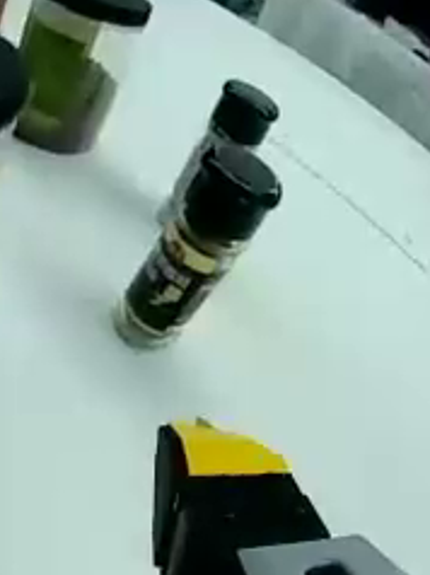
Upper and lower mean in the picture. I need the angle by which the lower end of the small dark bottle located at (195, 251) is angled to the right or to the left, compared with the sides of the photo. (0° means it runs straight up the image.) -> Left by 35 degrees.
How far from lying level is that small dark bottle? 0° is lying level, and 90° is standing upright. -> 87 degrees.
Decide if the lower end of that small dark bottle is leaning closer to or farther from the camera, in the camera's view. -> Farther.
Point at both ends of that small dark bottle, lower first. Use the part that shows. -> (127, 342) and (257, 156)
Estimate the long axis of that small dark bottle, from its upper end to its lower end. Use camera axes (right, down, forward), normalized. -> (-0.53, 0.66, 0.54)
